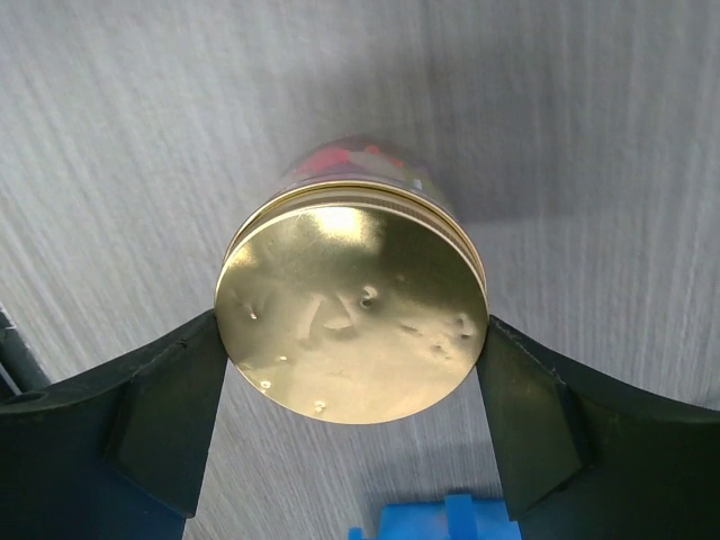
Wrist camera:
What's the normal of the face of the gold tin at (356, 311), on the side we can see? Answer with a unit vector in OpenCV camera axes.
[-0.06, 0.49, -0.87]
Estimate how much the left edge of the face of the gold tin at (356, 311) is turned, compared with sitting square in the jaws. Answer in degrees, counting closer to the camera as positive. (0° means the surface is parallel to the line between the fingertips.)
-3
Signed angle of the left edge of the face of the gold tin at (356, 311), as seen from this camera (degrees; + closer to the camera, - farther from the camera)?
-5
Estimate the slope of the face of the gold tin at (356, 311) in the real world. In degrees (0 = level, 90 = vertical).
1 degree
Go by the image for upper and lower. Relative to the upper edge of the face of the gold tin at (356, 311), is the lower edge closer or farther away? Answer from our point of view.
farther away
